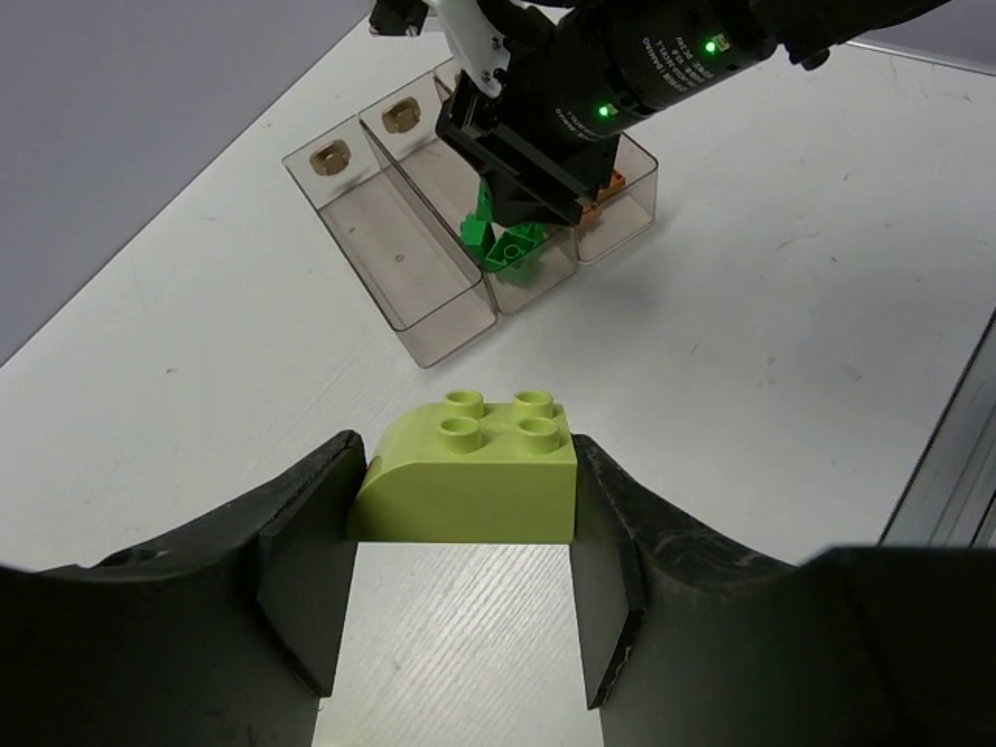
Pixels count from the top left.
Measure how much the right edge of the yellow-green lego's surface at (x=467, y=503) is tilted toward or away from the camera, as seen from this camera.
Toward by 4°
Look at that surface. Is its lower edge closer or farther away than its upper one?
Farther away
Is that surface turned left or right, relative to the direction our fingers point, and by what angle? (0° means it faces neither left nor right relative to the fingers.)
Left by 2°
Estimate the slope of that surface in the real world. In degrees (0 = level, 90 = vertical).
50°
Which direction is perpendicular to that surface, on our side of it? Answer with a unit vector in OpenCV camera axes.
[-0.02, 0.38, -0.92]
